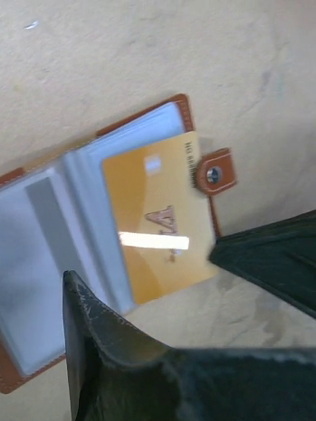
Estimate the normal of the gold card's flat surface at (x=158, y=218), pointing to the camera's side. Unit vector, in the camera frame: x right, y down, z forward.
x=0.48, y=0.20, z=-0.86
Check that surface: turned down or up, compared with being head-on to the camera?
Down.
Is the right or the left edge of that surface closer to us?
Left.
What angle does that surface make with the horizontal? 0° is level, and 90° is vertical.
9 degrees.
